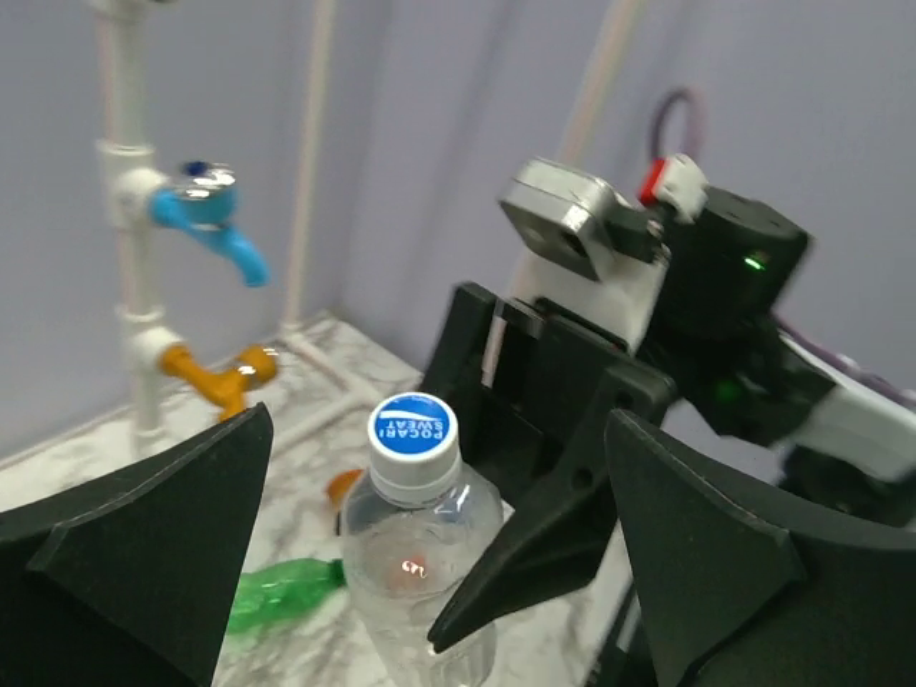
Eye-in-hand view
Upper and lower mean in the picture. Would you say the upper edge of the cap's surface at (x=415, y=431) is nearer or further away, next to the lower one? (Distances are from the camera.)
Further away.
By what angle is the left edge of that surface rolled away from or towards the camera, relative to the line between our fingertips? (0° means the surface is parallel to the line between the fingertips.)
Towards by 2 degrees.
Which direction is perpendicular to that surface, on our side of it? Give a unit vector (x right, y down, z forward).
x=0.02, y=-0.68, z=-0.73
